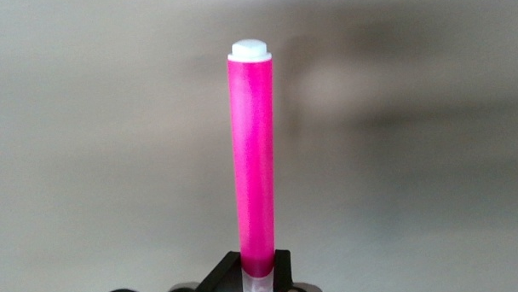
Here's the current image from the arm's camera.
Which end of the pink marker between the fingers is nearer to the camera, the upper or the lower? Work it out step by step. Ends: upper (248, 39); lower (257, 277)
Axis, lower to upper (right, down, forward): x=-0.03, y=-0.91, z=-0.41
Result: the upper end
